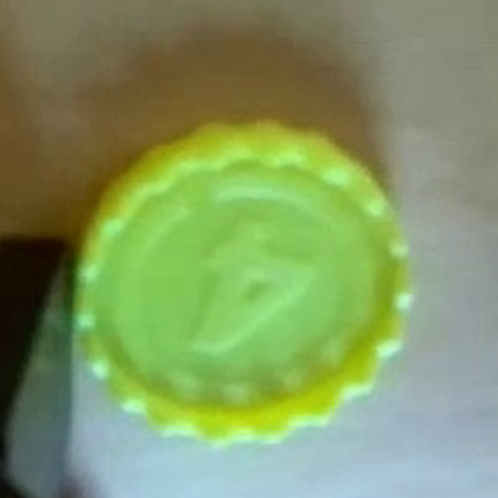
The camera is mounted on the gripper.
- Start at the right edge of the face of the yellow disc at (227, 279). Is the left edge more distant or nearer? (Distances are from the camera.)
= nearer
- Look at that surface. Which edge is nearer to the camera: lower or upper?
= the upper edge
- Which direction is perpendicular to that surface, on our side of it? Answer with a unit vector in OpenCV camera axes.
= [0.16, 0.42, -0.89]
